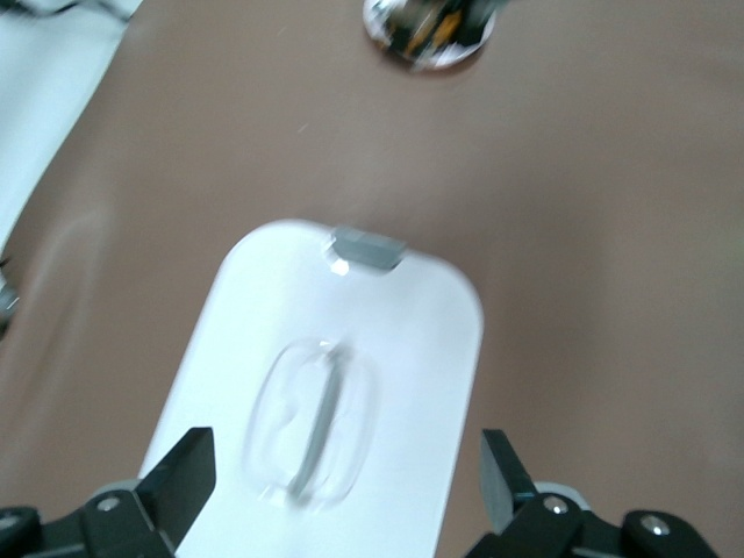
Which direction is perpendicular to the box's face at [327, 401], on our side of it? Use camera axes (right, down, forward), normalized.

(0.04, -0.28, -0.96)

